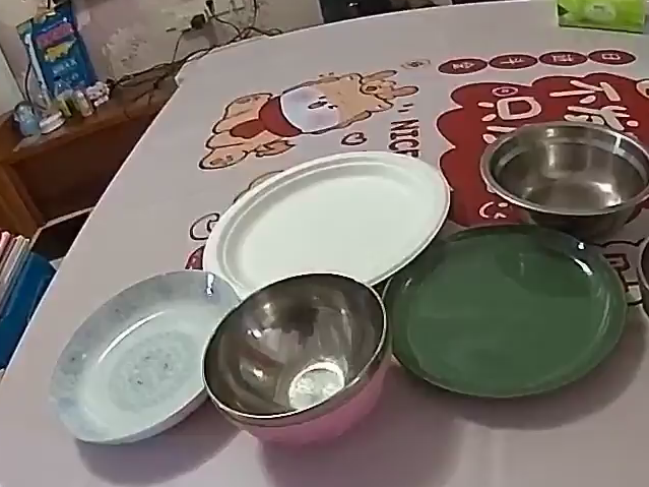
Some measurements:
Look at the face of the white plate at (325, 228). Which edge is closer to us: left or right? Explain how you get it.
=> Normal (right, down, forward): [-0.27, -0.77, -0.58]
Result: right
